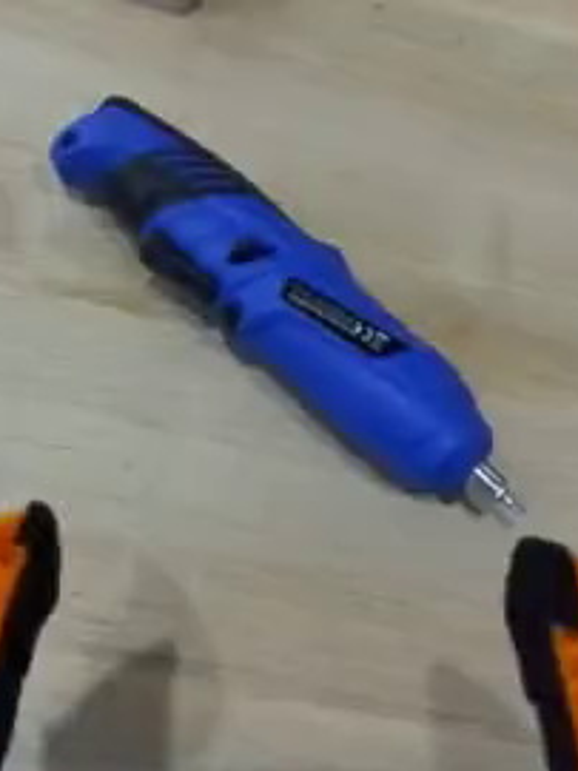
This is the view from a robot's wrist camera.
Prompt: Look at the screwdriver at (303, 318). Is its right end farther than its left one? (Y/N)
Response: N

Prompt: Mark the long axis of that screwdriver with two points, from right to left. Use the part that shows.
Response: (511, 521) and (83, 104)

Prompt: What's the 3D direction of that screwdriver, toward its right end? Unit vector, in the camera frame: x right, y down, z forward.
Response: x=0.70, y=0.69, z=-0.20

